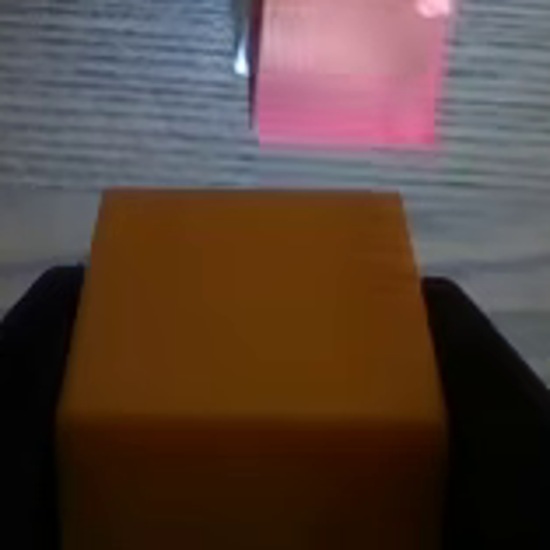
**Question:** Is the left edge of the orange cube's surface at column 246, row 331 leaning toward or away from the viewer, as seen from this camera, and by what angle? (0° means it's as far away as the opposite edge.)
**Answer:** 3° toward the viewer

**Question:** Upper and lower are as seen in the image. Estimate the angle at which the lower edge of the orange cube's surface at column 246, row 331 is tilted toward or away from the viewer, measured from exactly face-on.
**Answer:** 45° toward the viewer

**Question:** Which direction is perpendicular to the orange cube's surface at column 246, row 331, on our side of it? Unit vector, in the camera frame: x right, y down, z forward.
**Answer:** [0.05, -0.74, -0.67]

